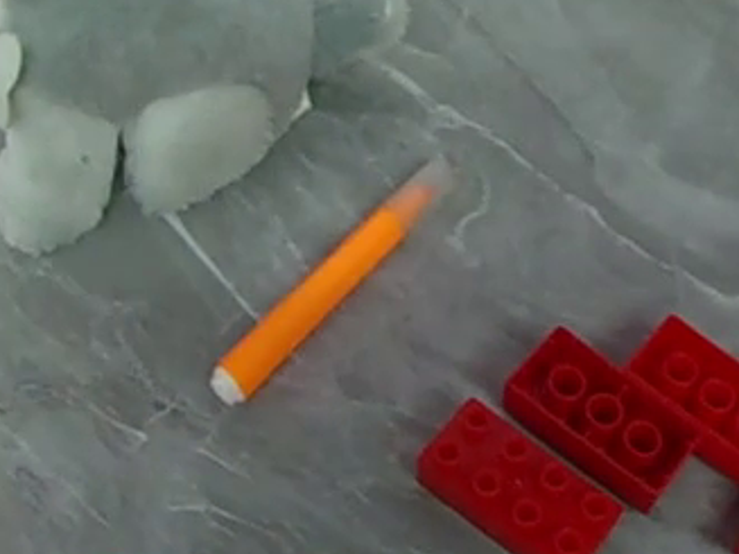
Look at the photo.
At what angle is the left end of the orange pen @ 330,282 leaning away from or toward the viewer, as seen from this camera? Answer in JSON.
{"direction": "toward", "degrees": 23}

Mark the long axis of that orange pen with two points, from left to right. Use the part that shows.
219,397 and 449,168

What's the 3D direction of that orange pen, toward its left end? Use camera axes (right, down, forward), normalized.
(-0.66, 0.63, -0.42)

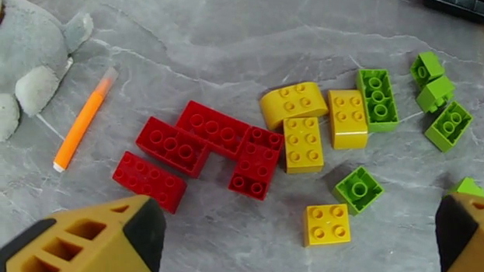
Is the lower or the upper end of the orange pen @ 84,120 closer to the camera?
Lower.

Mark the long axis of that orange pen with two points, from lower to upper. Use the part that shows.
56,171 and 115,70

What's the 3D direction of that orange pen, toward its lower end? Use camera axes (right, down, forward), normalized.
(-0.36, 0.85, -0.37)

